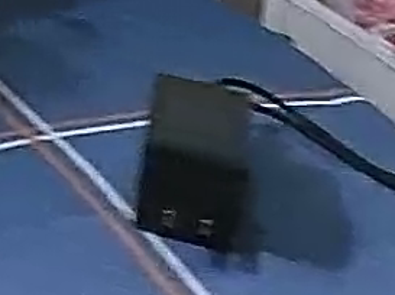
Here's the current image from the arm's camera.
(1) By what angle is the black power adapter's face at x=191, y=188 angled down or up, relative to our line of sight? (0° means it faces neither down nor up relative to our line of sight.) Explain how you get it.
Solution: Normal (right, down, forward): (-0.02, 0.43, -0.90)
Result: 28° down
